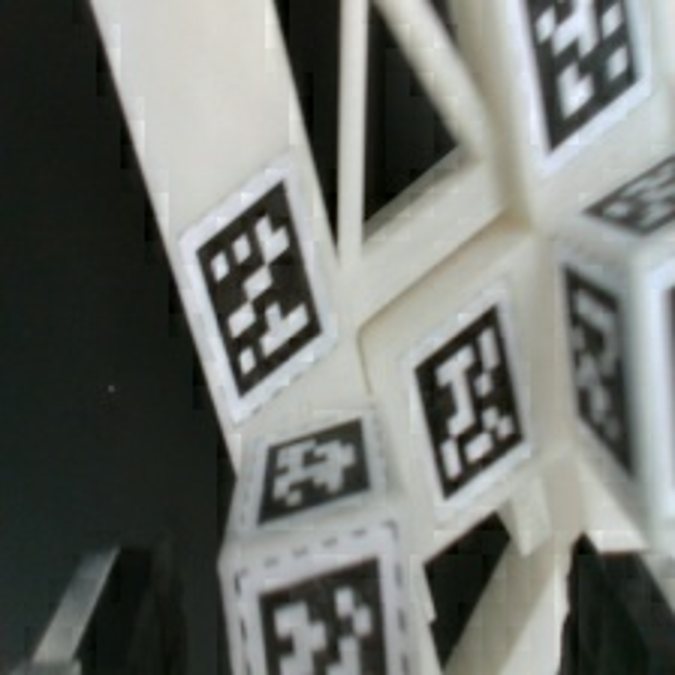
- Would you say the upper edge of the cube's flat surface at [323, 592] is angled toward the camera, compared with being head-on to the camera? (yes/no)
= yes
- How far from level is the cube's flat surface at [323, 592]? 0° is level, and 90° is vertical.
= 2°
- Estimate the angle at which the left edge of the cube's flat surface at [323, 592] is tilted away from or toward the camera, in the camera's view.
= 1° toward
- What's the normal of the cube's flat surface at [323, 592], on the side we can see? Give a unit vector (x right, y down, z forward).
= [0.04, 0.21, -0.98]
